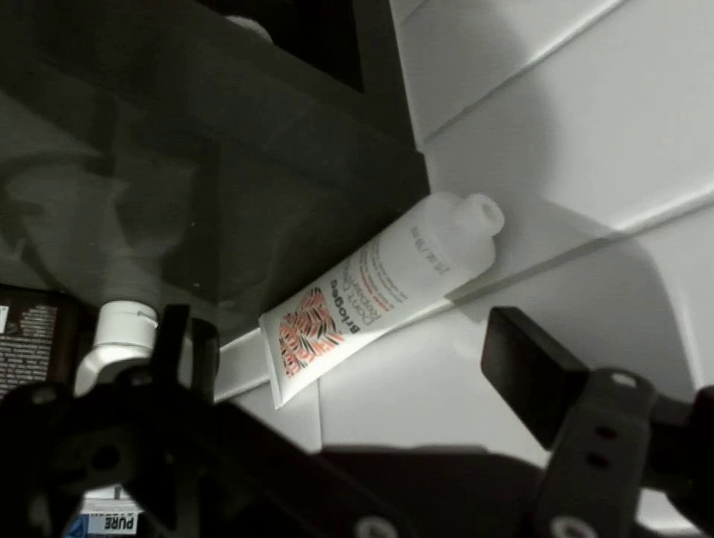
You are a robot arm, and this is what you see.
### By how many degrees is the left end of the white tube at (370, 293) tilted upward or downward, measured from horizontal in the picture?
downward by 34 degrees

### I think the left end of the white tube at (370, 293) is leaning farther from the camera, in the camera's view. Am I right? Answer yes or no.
yes

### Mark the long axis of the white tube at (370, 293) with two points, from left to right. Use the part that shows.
(253, 373) and (499, 205)

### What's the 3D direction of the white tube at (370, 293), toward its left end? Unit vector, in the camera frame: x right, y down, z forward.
x=-0.60, y=0.47, z=0.65

